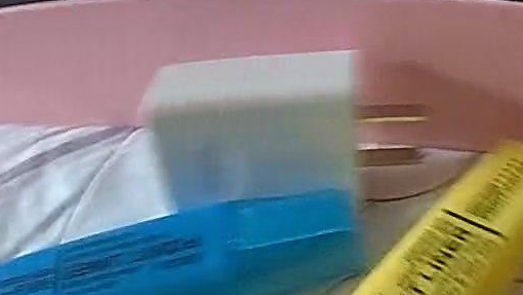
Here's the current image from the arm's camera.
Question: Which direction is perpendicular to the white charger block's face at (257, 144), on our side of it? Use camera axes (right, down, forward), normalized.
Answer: x=-0.16, y=0.47, z=-0.87

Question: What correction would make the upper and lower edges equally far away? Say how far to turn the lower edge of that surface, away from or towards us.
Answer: Turn it towards us by 28°

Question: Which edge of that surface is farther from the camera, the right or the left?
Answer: The left edge

